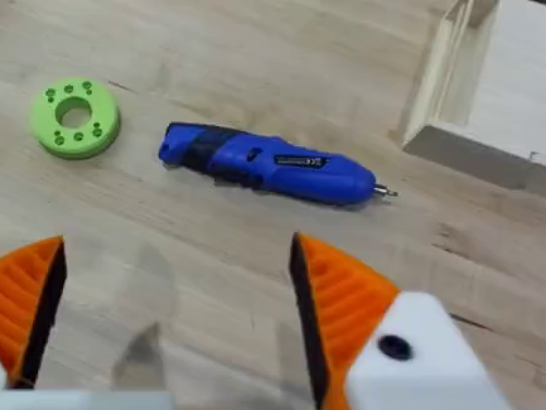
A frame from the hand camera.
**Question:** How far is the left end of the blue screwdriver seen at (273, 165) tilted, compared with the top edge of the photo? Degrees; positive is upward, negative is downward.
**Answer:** 14

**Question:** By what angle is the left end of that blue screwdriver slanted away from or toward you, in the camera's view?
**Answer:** 3 deg toward me

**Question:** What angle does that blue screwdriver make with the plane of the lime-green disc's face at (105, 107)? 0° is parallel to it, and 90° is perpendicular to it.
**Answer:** 3 deg

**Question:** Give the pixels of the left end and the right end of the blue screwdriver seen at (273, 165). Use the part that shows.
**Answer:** (162, 137) and (396, 196)

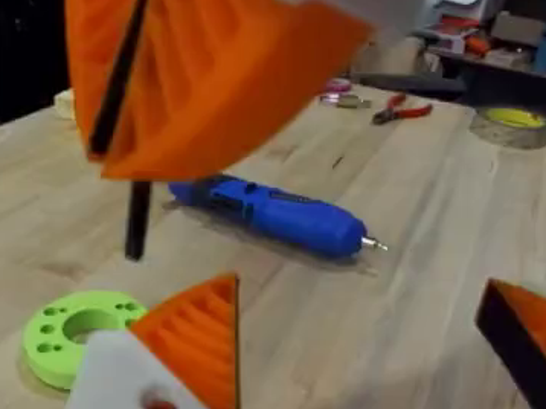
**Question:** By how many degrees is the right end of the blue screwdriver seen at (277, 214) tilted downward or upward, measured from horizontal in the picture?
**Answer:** 18 deg downward

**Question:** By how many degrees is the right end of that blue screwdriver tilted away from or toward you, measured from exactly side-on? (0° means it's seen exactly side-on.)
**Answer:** 23 deg toward me

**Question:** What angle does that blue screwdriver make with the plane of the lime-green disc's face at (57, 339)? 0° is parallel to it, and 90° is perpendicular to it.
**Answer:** 1 deg

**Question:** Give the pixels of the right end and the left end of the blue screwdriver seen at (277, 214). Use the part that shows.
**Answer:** (386, 249) and (171, 179)

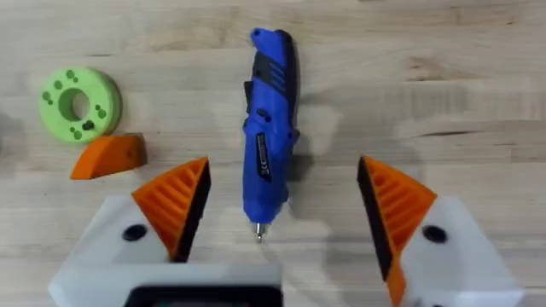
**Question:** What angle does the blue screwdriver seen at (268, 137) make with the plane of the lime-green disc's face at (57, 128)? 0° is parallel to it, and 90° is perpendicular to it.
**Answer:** 3 deg

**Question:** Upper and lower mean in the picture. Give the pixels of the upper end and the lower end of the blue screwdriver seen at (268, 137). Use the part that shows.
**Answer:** (276, 29) and (260, 241)

